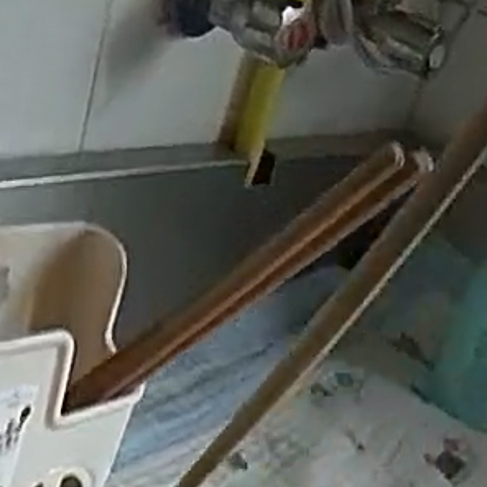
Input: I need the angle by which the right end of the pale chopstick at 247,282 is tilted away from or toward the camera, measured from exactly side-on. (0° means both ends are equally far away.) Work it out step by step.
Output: Ends: right 421,149; left 68,412
Axis, left to right (right, down, forward): [0.73, -0.56, -0.39]
Result: 25 deg toward
